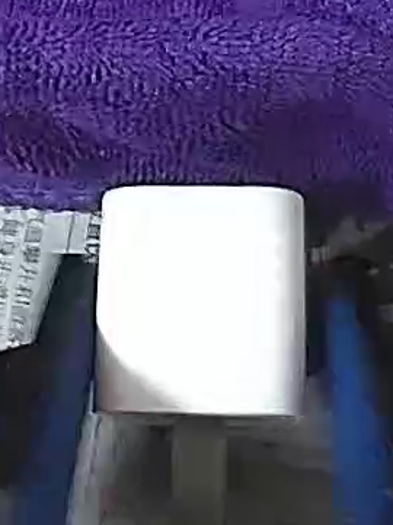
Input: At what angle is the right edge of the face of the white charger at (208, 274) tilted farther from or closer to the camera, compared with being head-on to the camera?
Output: 0°
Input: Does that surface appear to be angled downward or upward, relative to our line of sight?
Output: Up
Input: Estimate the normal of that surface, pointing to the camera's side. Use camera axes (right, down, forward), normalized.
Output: x=-0.01, y=-0.45, z=-0.89
